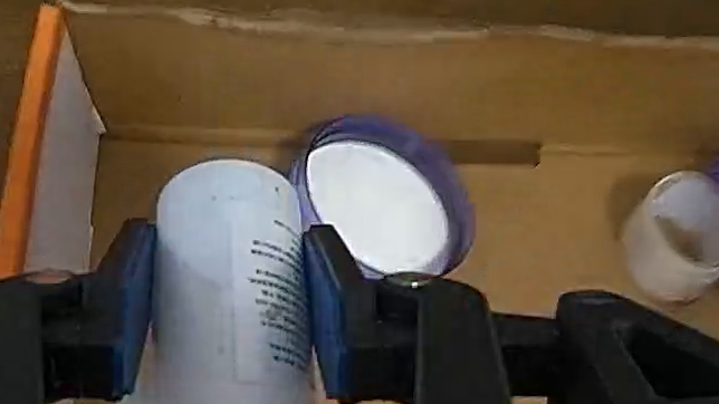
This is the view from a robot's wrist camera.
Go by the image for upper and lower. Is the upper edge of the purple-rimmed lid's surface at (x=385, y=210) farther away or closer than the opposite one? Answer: farther away
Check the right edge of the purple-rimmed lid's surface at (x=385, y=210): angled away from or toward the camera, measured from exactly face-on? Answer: away
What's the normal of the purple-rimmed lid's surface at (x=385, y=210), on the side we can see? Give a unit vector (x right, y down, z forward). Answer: [0.27, -0.51, -0.81]
